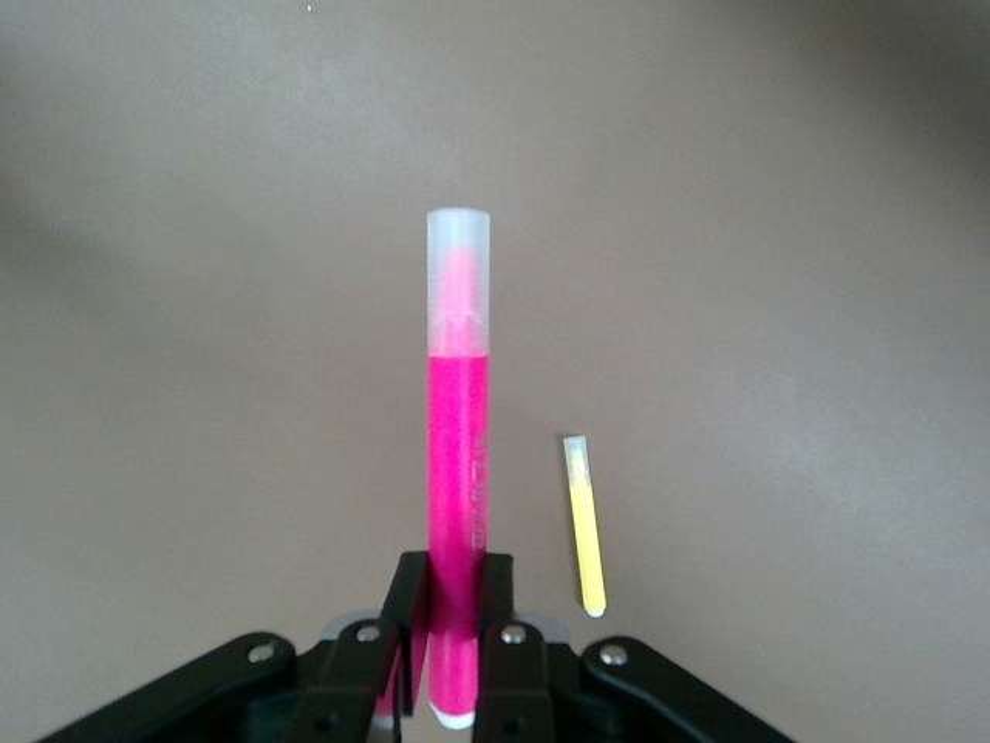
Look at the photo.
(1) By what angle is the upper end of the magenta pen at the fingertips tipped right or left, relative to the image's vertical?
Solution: Right by 1°.
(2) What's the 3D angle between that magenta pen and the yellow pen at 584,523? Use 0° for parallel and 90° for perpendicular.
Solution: 9°.
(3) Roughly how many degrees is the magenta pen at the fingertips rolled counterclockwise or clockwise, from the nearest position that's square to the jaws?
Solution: Clockwise by 2°.
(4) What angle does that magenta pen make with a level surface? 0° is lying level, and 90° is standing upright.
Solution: 2°.
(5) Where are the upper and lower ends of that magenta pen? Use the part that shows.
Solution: 461,208 and 453,728
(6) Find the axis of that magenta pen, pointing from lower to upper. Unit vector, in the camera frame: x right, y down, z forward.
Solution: x=0.02, y=-1.00, z=-0.05
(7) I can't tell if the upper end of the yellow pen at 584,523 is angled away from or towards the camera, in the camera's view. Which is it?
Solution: Towards the camera.
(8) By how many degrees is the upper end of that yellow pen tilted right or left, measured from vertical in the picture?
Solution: Left by 7°.
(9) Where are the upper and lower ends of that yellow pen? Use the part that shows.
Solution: 574,436 and 596,617
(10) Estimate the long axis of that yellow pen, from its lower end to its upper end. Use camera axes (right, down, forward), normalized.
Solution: x=-0.13, y=-0.99, z=-0.10
